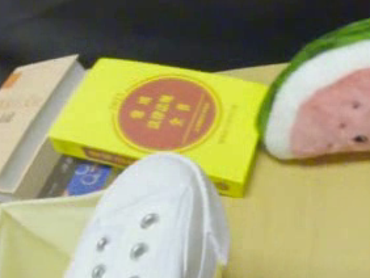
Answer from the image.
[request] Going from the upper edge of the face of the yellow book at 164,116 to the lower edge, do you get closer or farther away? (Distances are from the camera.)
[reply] closer
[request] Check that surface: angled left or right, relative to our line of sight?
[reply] left
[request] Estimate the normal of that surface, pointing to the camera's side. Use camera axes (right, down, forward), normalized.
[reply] x=-0.07, y=-0.58, z=-0.81
